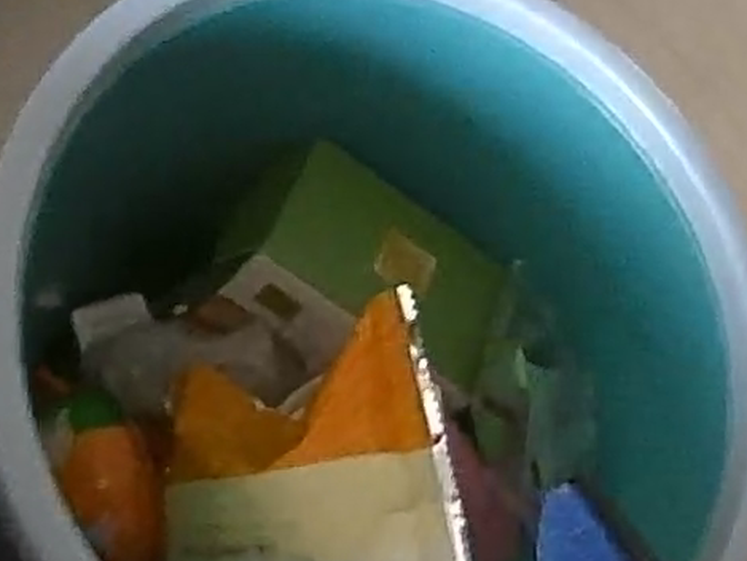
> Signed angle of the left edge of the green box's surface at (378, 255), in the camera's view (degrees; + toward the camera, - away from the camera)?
32
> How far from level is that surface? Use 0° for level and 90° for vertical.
8°
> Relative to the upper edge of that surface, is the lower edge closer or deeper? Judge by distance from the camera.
closer
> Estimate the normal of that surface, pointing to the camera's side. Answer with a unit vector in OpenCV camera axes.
[0.49, -0.36, -0.80]
